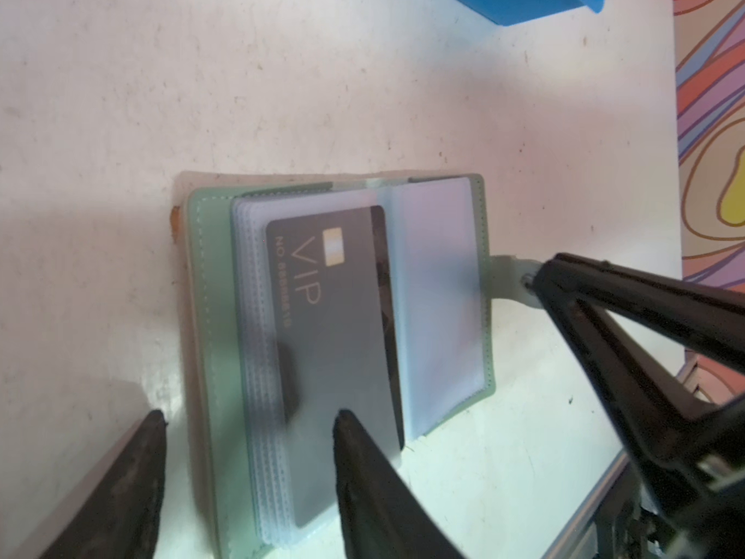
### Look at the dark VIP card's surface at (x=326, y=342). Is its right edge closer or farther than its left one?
Farther.

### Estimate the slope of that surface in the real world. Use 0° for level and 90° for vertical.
2°.

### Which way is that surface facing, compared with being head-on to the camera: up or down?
Down.

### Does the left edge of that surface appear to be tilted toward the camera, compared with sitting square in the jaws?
Yep.

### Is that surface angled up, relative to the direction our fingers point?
Yep.

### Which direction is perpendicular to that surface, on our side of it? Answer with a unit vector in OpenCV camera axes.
x=0.79, y=0.07, z=-0.61

